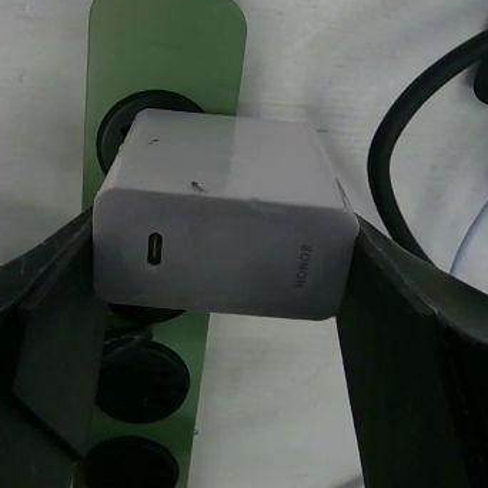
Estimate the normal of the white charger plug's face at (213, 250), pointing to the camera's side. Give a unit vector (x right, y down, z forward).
x=0.00, y=0.47, z=-0.89
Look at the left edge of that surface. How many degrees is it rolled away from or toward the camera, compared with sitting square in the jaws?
1 deg away
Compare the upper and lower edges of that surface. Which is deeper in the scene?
lower
